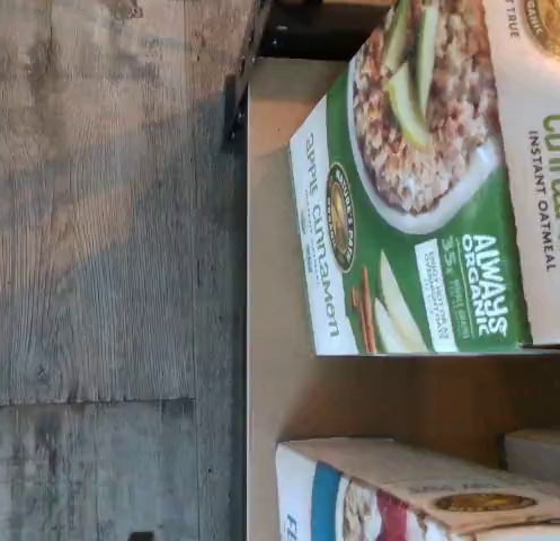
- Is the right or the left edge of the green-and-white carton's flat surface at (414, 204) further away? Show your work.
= Normal (right, down, forward): (-0.96, 0.09, -0.25)
Result: left
